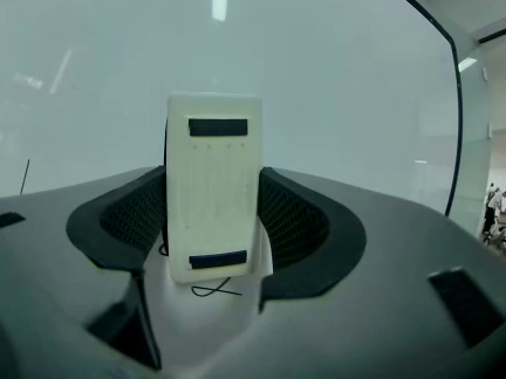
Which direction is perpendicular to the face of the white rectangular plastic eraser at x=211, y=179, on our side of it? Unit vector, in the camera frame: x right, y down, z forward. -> x=0.32, y=0.33, z=-0.89
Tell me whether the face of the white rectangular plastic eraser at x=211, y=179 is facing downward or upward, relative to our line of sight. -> Downward.
